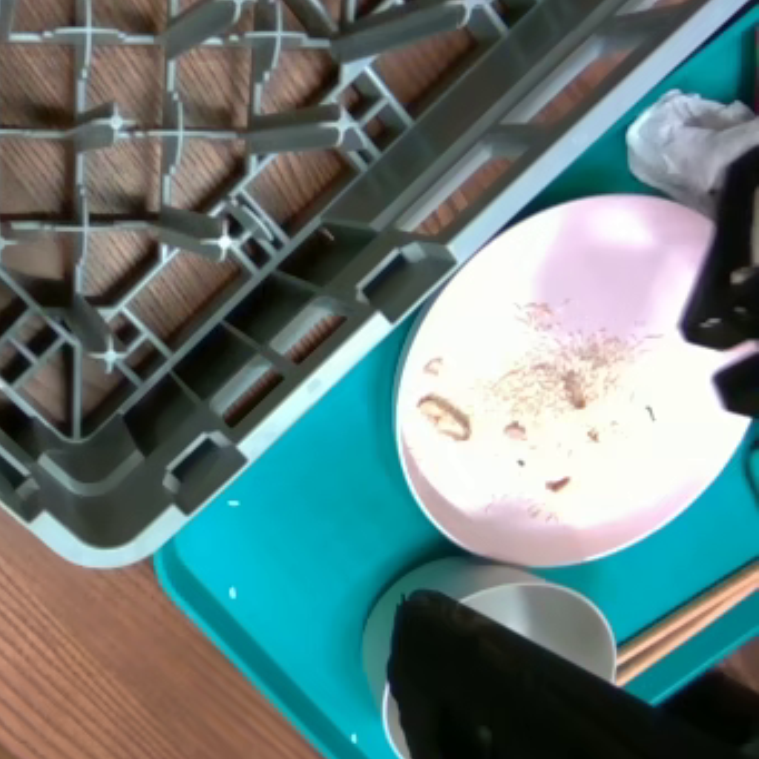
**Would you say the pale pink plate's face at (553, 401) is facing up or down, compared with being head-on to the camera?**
down

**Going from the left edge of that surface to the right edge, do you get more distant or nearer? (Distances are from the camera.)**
more distant

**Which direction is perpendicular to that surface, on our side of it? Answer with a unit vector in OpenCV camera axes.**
x=0.44, y=0.29, z=-0.85

